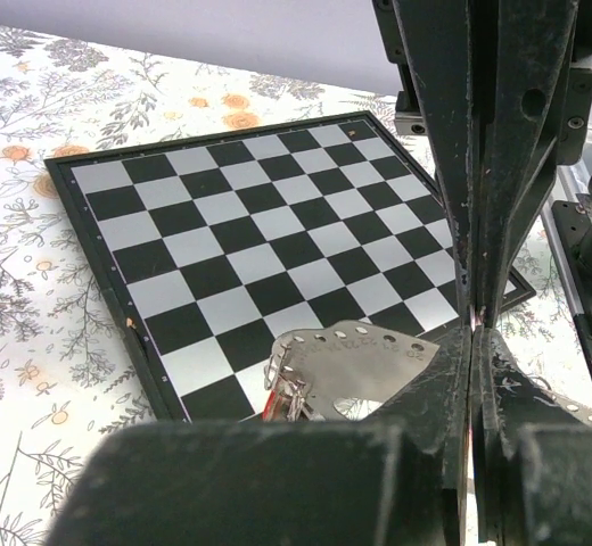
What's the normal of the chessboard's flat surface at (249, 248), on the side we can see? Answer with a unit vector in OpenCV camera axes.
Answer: x=0.00, y=-0.65, z=-0.76
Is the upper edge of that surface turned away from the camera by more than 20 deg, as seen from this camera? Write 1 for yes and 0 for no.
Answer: 1
